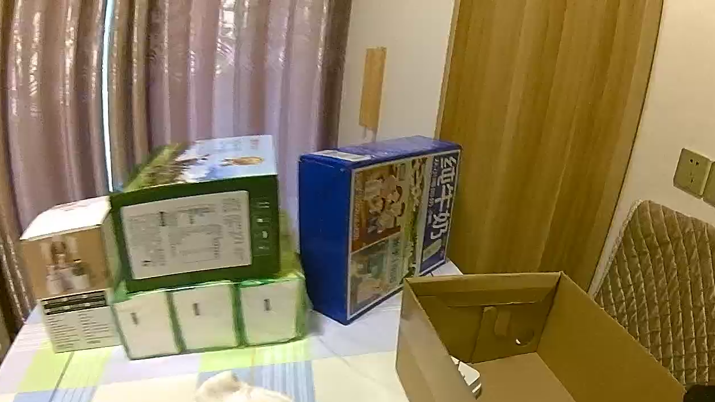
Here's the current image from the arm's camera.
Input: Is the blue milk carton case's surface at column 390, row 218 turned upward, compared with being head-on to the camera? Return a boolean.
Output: False
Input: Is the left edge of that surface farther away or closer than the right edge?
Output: Closer.
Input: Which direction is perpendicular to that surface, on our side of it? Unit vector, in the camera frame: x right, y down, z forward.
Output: x=0.76, y=0.21, z=-0.62
